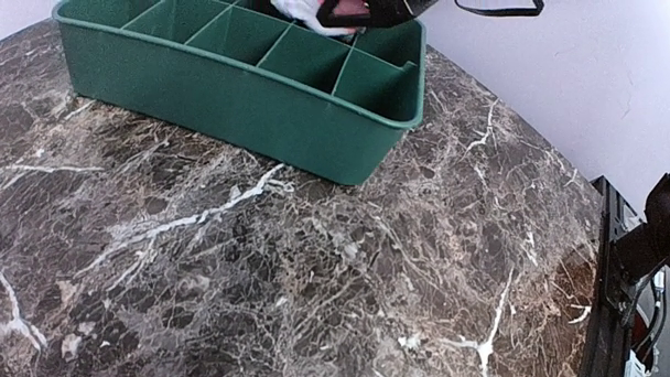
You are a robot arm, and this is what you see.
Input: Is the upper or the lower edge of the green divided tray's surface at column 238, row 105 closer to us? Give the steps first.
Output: Normal (right, down, forward): (-0.23, 0.76, -0.60)
Result: upper
